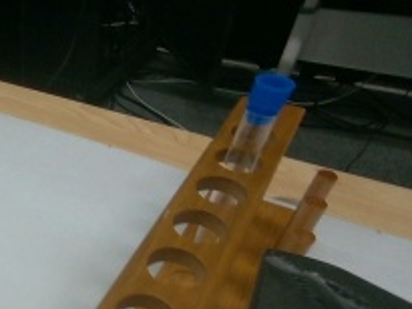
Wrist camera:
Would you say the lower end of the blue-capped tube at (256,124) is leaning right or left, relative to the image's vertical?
Left.

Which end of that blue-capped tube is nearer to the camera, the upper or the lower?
Upper.

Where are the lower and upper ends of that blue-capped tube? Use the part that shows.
(236,170) and (278,74)

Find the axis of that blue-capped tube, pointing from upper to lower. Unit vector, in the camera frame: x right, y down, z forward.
(-0.24, 0.81, 0.54)

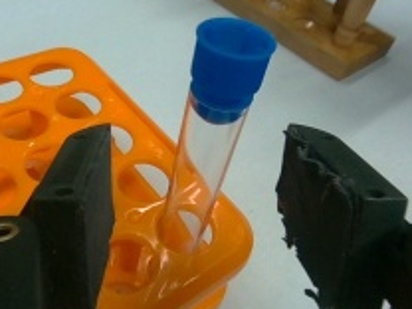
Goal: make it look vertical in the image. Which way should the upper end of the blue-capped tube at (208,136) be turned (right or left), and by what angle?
Turn it left by 16 degrees.

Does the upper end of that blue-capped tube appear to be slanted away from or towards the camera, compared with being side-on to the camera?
Towards.

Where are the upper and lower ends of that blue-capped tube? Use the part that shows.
(241,19) and (176,250)

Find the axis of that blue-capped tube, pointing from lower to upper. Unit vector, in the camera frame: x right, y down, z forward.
(0.20, -0.68, -0.70)

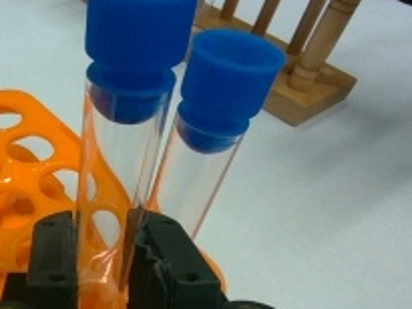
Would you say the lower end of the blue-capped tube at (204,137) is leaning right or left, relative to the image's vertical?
Left.

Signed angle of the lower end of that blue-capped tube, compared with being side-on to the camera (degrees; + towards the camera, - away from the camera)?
-39

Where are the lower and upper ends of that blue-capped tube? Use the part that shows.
(168,229) and (245,33)

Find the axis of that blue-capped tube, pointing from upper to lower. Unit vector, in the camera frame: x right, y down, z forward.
(-0.28, 0.73, 0.63)

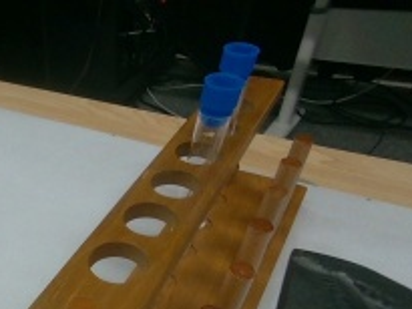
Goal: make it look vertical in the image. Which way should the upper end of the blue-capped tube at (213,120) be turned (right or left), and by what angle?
Turn it left by 16 degrees.

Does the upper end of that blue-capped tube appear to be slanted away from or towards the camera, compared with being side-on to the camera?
Towards.

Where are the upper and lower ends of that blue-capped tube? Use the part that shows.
(226,74) and (200,164)

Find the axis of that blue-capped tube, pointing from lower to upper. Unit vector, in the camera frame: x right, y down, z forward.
(0.18, -0.74, -0.64)

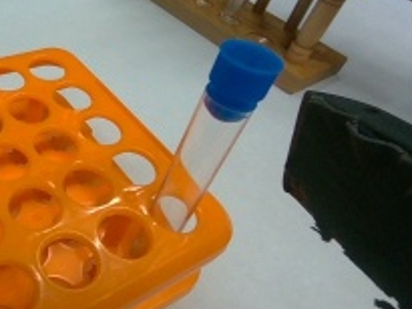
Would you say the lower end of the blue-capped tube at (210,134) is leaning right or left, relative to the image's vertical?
Left.

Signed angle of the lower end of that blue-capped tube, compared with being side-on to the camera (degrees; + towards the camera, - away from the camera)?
-40

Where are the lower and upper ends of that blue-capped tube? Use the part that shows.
(164,223) and (257,43)

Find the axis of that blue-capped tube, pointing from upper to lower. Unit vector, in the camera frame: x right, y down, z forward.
(-0.35, 0.68, 0.64)

